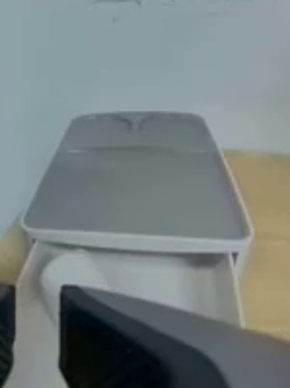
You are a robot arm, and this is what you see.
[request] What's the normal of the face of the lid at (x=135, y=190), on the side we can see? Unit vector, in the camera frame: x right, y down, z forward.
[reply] (0.05, -0.78, -0.62)
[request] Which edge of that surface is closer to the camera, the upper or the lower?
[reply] lower
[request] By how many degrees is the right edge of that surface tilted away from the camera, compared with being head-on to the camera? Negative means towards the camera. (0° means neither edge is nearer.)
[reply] 3
